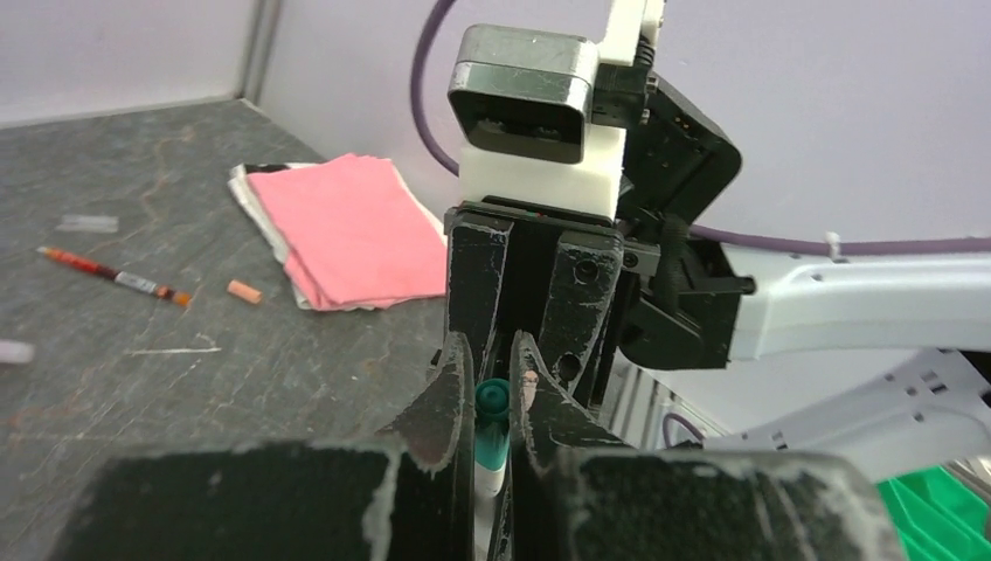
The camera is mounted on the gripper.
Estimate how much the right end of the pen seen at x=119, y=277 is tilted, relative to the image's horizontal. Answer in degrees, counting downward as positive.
19
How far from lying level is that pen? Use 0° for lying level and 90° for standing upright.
0 degrees.
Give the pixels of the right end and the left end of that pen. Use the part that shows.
x=189, y=301 and x=37, y=248
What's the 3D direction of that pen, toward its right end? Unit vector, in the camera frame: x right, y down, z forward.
x=0.89, y=0.38, z=0.27
